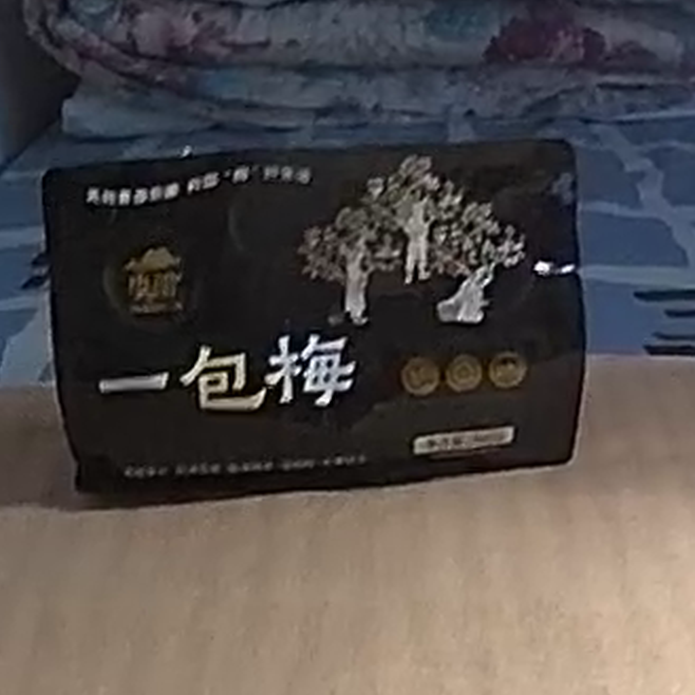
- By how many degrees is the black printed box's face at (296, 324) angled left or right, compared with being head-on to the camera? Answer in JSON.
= {"direction": "right", "degrees": 5}
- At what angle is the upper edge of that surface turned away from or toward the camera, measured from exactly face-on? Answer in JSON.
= {"direction": "toward", "degrees": 6}
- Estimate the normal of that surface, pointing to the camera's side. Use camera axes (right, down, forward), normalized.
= x=0.12, y=0.12, z=-0.98
